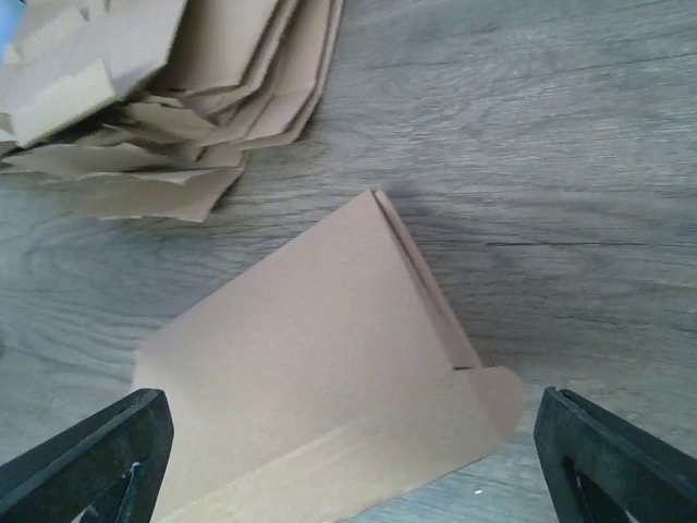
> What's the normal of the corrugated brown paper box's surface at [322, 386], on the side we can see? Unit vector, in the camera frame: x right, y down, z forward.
x=-0.51, y=-0.57, z=-0.64
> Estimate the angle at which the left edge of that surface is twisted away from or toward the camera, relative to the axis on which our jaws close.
away from the camera by 31°
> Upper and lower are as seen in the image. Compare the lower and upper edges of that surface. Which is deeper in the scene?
the upper edge
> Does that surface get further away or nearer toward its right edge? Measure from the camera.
nearer
